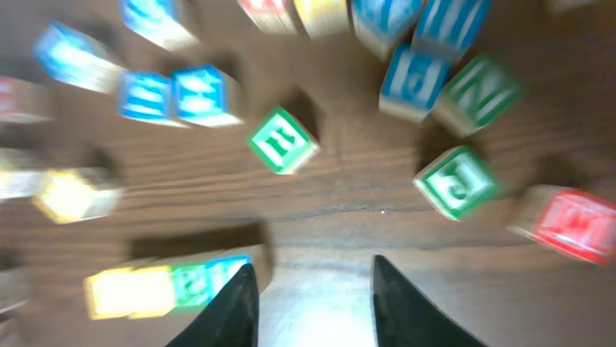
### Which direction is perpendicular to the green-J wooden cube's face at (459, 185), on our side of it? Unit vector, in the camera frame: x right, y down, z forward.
[-0.22, 0.03, -0.97]

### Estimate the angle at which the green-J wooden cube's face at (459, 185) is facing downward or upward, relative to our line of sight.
down by 4 degrees

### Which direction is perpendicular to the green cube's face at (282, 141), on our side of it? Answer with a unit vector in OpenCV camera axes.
[-0.19, 0.02, -0.98]

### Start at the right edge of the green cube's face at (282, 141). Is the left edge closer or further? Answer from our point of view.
further

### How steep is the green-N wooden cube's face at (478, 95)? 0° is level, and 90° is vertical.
1 degree

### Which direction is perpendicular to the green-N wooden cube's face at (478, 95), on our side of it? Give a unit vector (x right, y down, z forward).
[-0.21, 0.00, -0.98]

